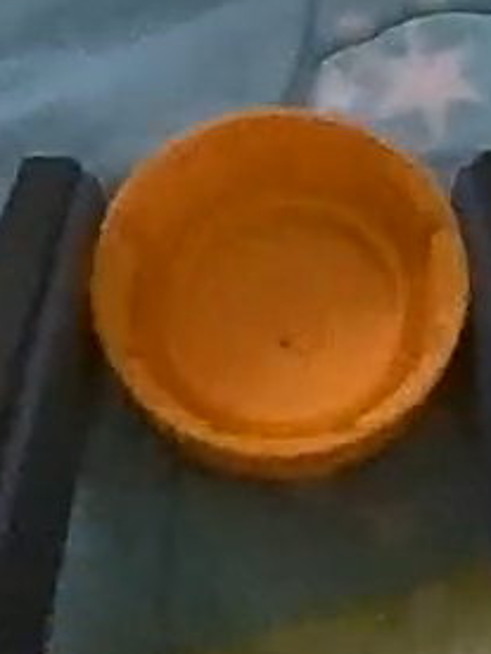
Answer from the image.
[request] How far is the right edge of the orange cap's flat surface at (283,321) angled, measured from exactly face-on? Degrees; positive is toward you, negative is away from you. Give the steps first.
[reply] Normal (right, down, forward): x=0.02, y=-0.07, z=-1.00
Result: -3
